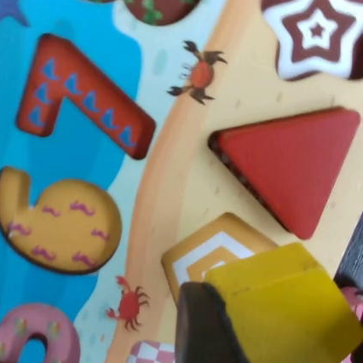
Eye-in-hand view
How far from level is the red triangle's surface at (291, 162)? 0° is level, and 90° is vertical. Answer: 4°
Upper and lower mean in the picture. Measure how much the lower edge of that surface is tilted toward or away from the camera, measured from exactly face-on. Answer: 6° away
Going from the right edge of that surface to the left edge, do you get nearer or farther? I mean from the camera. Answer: nearer
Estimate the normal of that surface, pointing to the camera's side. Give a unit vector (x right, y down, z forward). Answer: [0.14, 0.14, -0.98]
